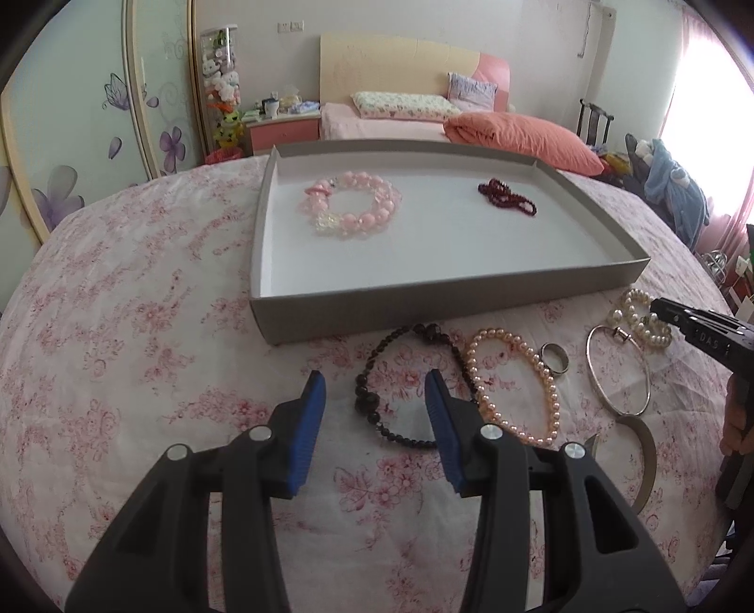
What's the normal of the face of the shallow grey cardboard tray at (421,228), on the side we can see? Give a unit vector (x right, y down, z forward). [0.08, -0.61, -0.79]
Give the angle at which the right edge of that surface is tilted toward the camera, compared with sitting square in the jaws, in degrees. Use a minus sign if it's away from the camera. -4
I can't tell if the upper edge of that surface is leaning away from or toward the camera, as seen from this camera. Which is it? Away from the camera
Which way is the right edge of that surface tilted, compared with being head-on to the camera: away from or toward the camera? Away from the camera
